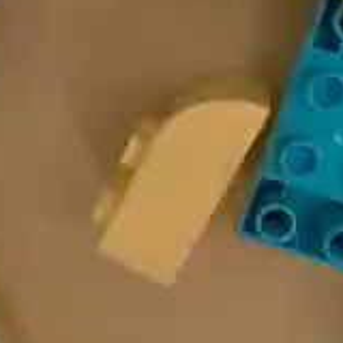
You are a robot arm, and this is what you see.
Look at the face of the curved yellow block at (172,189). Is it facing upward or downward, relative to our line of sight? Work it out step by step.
Normal (right, down, forward): (-0.14, 0.30, -0.94)
Result: downward
